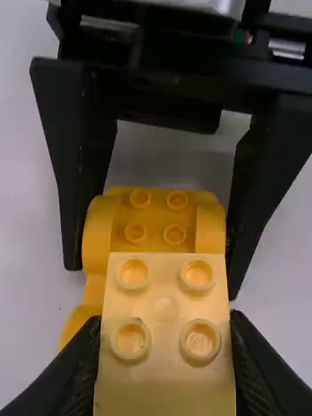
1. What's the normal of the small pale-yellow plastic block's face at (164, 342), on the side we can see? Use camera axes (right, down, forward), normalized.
[-0.02, -0.46, -0.89]
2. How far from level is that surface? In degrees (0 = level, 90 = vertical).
1 degree
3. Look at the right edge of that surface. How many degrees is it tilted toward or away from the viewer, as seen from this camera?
0 degrees
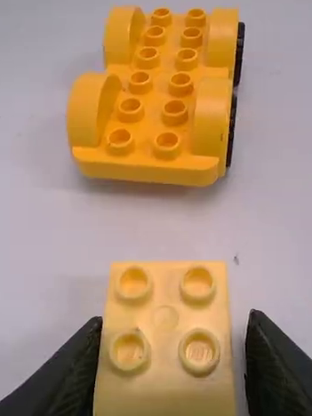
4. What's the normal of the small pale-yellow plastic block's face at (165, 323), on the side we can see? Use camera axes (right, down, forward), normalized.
[-0.08, -0.56, -0.82]
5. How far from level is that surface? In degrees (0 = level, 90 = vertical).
2 degrees
